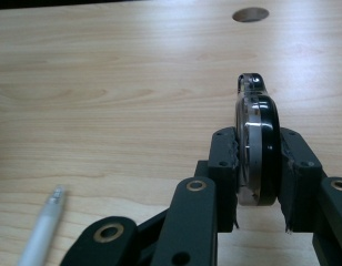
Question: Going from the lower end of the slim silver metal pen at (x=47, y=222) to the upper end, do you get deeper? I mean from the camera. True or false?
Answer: true

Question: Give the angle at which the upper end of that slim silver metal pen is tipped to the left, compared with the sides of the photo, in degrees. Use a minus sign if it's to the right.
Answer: -23

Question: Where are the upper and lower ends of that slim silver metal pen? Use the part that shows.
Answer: (x=62, y=185) and (x=28, y=265)

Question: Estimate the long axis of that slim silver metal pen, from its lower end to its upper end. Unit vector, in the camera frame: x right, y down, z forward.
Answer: x=0.04, y=-0.72, z=0.69

